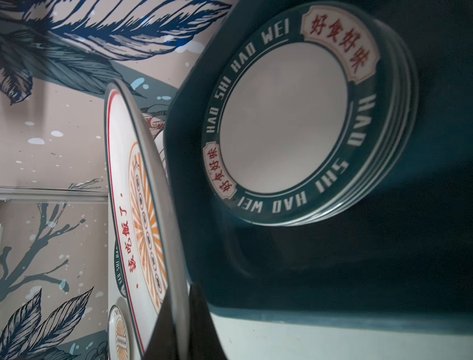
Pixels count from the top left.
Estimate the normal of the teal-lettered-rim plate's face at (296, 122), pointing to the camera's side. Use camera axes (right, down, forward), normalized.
x=-0.67, y=-0.09, z=-0.74
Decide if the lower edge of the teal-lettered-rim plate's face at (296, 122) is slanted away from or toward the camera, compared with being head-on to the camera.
Toward
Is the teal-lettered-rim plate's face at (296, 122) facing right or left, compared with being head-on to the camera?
Left
